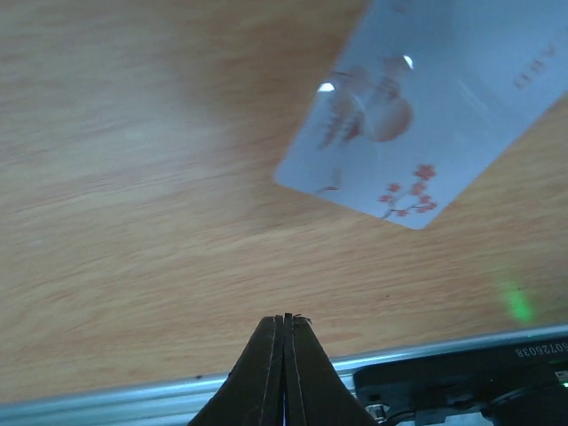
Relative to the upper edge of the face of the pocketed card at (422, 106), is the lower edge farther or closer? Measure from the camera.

farther

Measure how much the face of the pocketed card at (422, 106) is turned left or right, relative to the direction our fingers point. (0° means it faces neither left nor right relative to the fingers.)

right by 4 degrees

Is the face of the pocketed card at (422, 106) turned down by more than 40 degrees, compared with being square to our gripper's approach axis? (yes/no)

no

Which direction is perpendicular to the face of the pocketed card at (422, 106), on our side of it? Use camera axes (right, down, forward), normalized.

(0.06, 0.69, -0.72)

